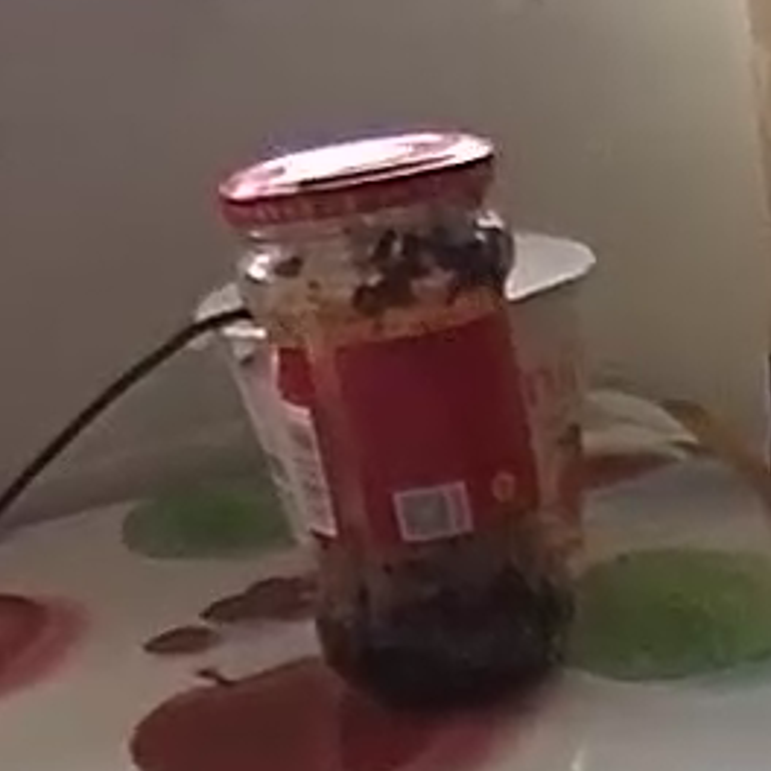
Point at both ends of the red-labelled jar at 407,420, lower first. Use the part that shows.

461,703 and 346,141

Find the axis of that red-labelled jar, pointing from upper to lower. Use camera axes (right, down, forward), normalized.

[0.18, 0.95, 0.25]

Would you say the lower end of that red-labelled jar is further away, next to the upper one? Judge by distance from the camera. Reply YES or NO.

YES

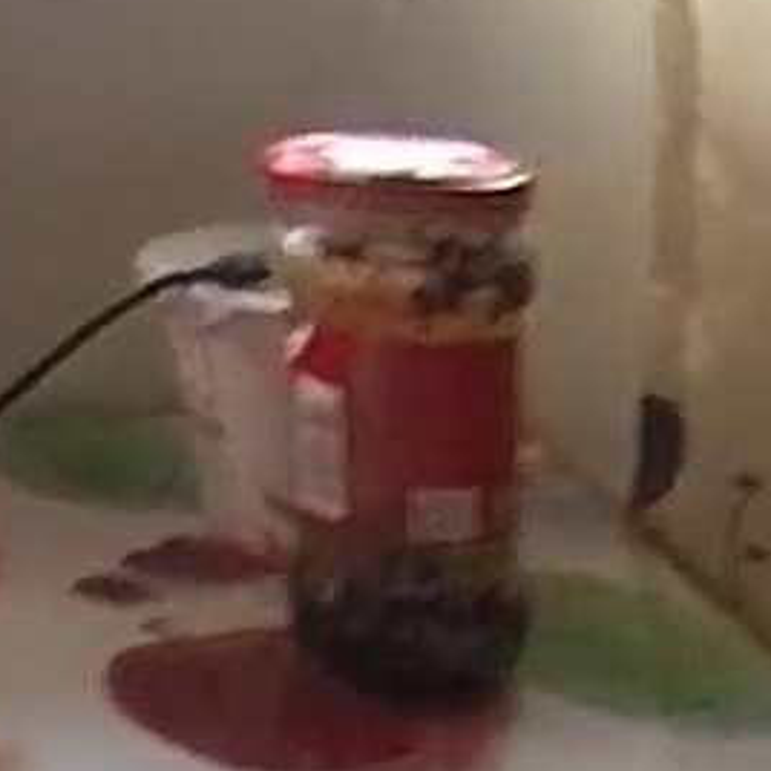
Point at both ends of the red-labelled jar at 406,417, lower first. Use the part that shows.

389,703 and 405,133

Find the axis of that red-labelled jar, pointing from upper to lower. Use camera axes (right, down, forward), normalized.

[-0.08, 0.96, 0.28]

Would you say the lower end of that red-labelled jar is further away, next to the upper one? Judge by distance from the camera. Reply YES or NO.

YES

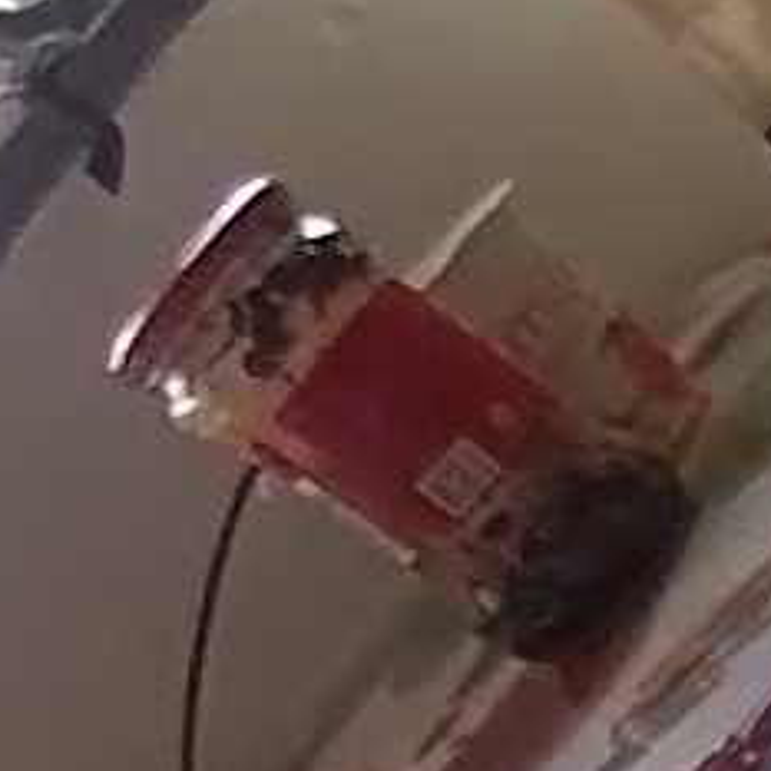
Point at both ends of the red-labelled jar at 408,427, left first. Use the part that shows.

173,265 and 636,601

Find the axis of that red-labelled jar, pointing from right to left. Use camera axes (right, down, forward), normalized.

[-0.79, -0.61, -0.05]

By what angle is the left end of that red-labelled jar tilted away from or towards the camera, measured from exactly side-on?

Towards the camera by 4°.

